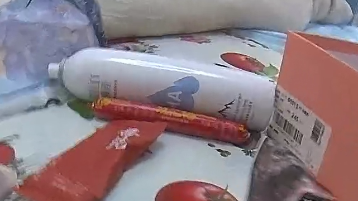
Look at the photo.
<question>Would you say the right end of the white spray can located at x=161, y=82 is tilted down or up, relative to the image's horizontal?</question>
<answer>Down.</answer>
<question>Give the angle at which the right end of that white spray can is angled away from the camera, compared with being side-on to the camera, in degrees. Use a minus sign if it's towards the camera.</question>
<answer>-4</answer>
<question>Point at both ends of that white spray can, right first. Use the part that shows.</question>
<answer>x=273, y=104 and x=48, y=69</answer>
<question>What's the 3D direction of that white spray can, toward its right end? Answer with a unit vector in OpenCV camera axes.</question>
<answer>(0.99, 0.16, -0.02)</answer>
